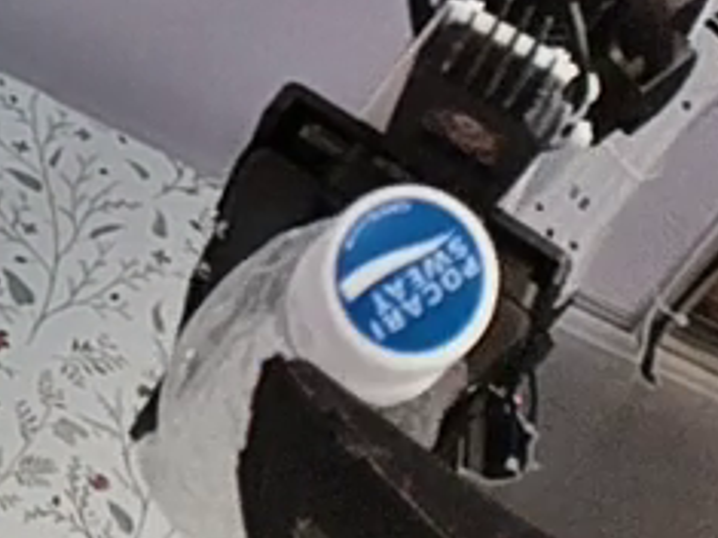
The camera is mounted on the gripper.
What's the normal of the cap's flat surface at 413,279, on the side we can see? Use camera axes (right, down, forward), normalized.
(0.17, -0.26, -0.95)
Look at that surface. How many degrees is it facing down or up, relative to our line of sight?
up by 15 deg
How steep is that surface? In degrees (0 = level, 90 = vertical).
37 deg
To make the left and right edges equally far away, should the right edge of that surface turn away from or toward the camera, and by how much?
turn it toward the camera by 13 deg
